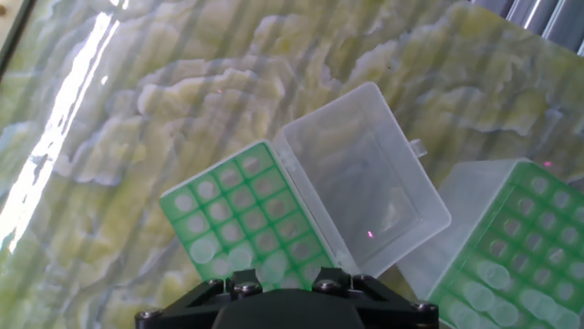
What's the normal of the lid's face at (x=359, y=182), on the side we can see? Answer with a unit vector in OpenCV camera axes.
[-0.03, 0.00, -1.00]

